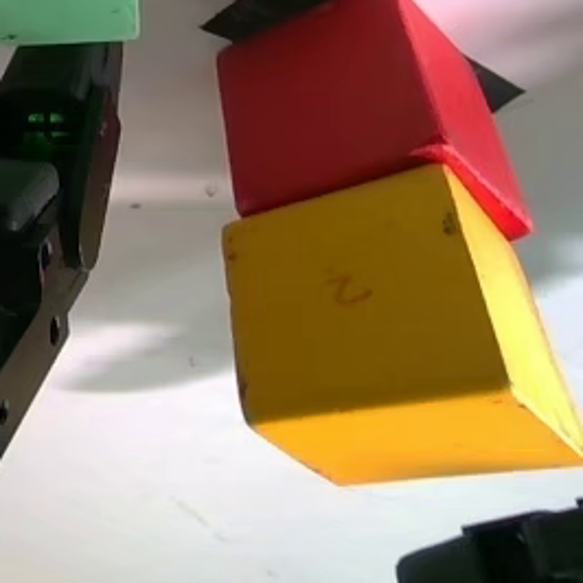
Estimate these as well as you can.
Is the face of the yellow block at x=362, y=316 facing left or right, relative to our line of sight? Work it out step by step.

Normal (right, down, forward): x=-0.41, y=-0.32, z=-0.86
Result: Left.

